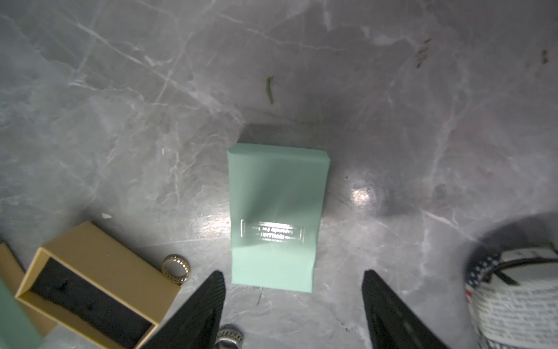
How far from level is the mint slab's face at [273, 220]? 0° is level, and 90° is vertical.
0°

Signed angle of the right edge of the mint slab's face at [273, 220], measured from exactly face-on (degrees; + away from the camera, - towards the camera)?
-8

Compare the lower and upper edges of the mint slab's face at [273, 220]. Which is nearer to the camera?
The upper edge

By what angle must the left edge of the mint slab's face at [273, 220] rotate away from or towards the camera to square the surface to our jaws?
Turn it 3° towards the camera

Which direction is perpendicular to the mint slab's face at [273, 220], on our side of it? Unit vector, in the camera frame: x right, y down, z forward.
(-0.09, 0.33, -0.94)

